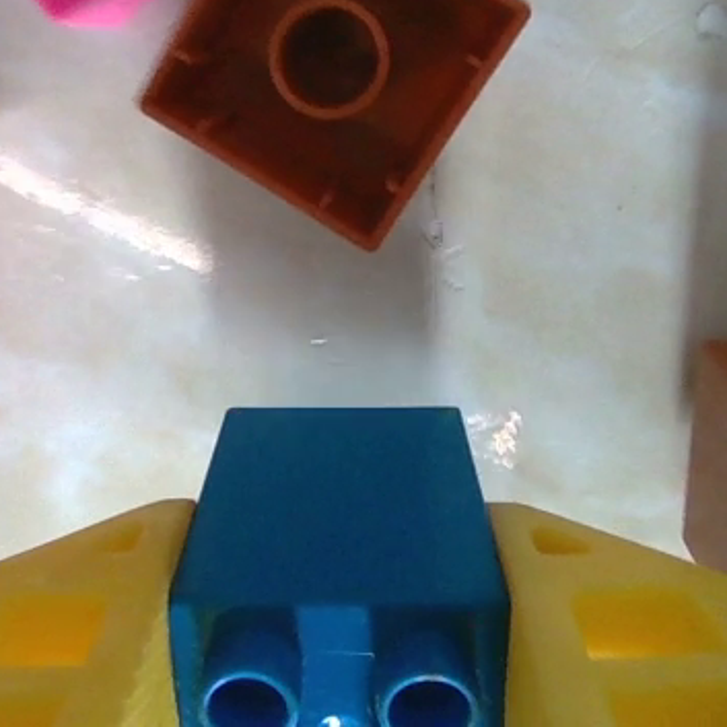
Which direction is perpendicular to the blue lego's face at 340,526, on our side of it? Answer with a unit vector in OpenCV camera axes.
(-0.01, -0.89, -0.46)
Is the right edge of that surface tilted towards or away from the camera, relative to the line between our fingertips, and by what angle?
Towards by 2 deg
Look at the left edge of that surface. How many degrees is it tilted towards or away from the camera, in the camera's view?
Away by 2 deg
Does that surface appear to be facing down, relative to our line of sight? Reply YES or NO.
NO
